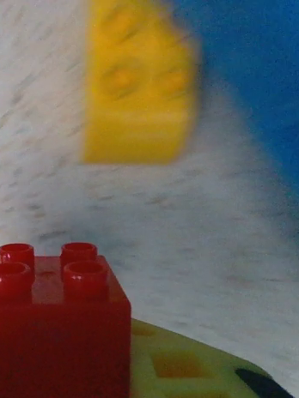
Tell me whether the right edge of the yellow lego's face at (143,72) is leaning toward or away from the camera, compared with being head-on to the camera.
Away from the camera.

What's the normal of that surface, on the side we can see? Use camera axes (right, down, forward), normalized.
x=0.27, y=0.10, z=-0.96

